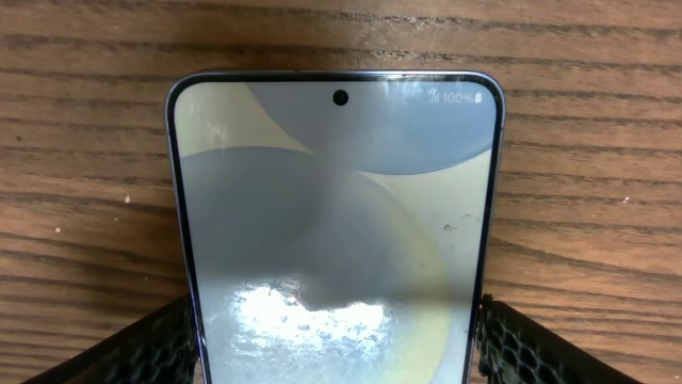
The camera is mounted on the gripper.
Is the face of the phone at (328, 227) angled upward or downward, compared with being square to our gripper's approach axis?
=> Up.
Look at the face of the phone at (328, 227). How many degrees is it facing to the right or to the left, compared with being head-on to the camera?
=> Right by 2°.
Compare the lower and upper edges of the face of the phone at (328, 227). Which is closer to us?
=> Upper.
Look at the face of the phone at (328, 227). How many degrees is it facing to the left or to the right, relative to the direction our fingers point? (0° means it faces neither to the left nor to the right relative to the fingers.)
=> Right by 4°.
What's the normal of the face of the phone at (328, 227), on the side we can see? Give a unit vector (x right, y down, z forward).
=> x=0.06, y=0.28, z=-0.96
